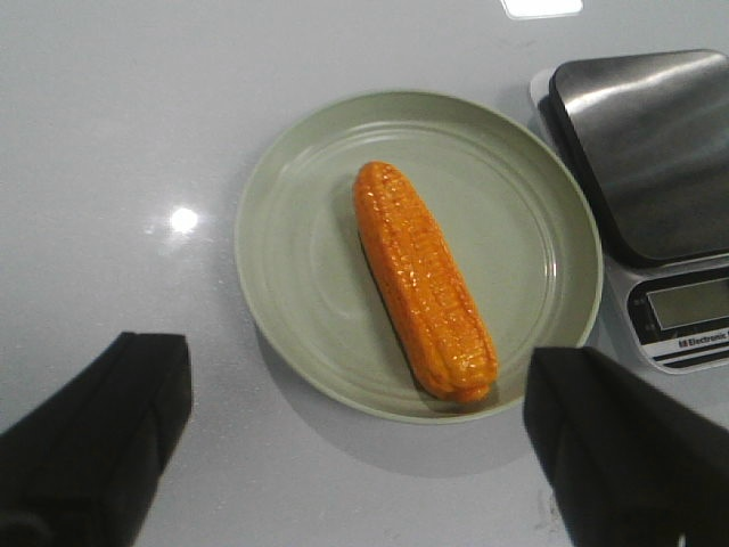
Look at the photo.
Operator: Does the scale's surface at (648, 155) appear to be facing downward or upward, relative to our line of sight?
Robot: Up.
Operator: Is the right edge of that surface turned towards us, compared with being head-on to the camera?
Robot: No.
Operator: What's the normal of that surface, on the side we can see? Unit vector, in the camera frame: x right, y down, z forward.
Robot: x=0.13, y=-0.37, z=-0.92
